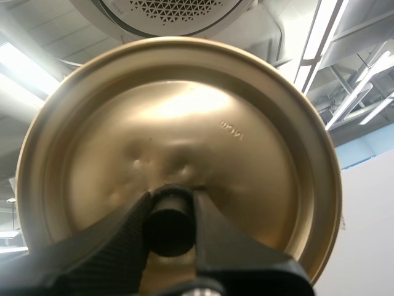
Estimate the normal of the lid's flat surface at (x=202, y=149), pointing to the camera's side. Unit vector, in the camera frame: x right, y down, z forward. [-0.05, 0.08, -1.00]
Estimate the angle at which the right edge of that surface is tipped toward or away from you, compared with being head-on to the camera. 2° toward
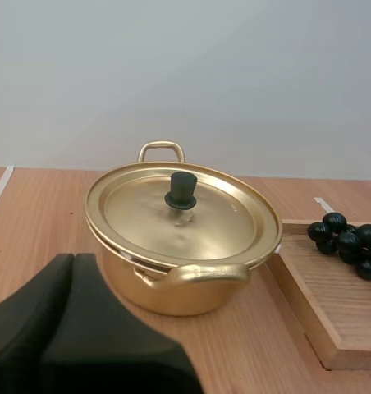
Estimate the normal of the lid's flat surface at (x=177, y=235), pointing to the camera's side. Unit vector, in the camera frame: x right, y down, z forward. [0.16, -0.85, -0.49]
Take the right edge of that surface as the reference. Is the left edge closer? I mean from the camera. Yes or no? Yes
